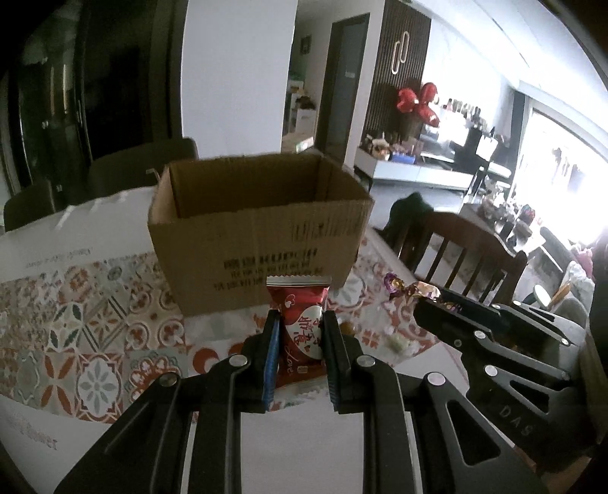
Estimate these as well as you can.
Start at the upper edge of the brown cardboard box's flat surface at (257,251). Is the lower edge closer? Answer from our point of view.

No

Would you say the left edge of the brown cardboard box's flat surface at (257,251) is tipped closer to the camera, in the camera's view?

Yes

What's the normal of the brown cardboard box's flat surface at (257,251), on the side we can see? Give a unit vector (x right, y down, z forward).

(0.32, 0.67, -0.67)

